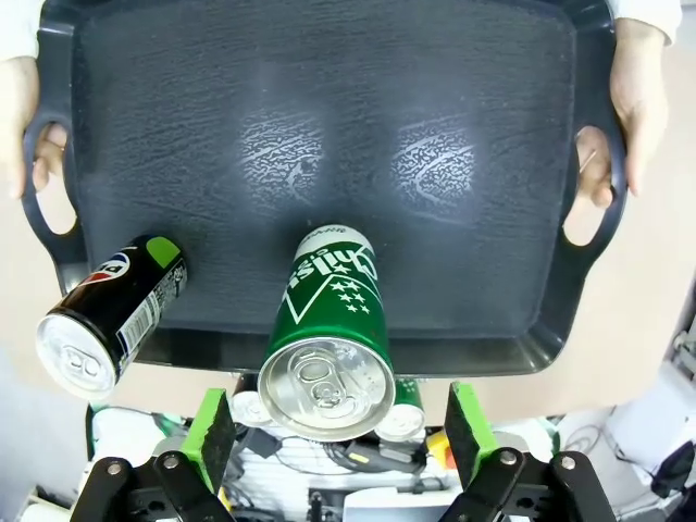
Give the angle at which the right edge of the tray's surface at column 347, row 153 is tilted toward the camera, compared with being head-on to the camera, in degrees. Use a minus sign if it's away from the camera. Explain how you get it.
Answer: Normal (right, down, forward): [0.01, 0.39, -0.92]
Result: -1
